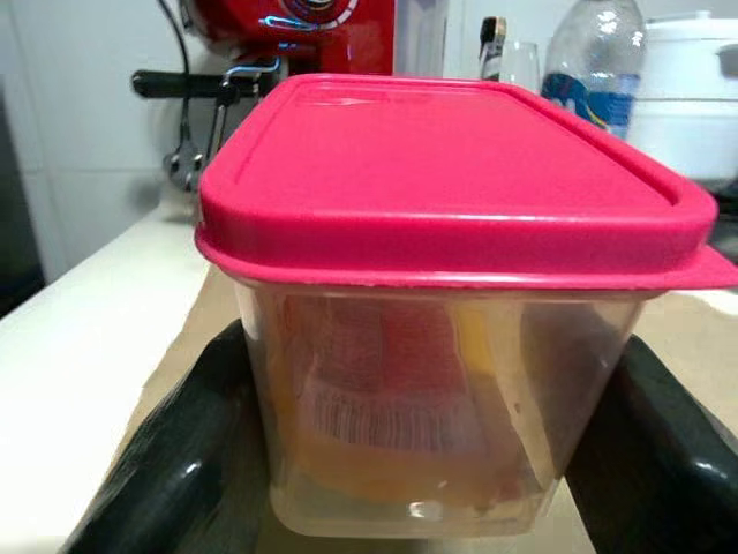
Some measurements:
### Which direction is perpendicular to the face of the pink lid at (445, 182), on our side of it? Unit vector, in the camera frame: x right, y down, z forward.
(0.03, -0.85, -0.52)

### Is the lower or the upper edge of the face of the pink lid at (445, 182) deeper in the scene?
Upper.

